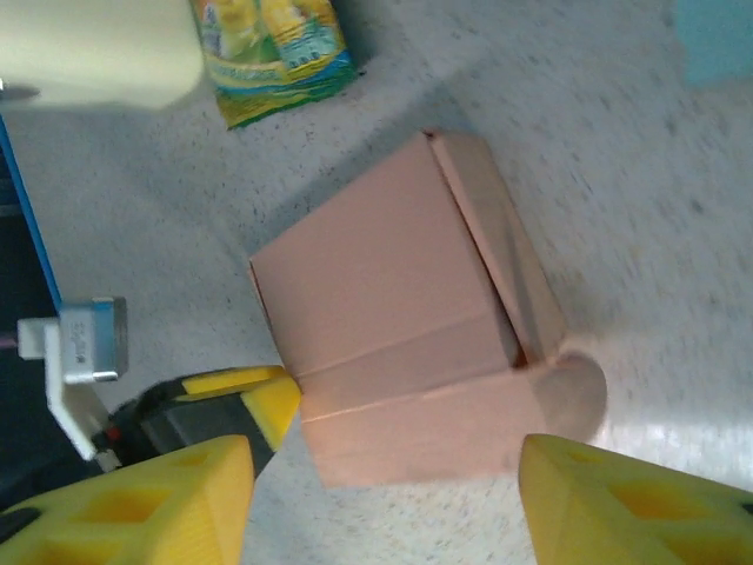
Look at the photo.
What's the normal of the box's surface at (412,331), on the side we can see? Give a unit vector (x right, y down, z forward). x=-0.65, y=0.14, z=-0.75
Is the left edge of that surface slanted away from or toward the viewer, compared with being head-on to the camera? Away from the viewer.
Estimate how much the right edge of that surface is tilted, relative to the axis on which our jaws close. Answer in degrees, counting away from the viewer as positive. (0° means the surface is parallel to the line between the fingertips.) -40
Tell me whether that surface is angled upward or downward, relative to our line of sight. Downward.
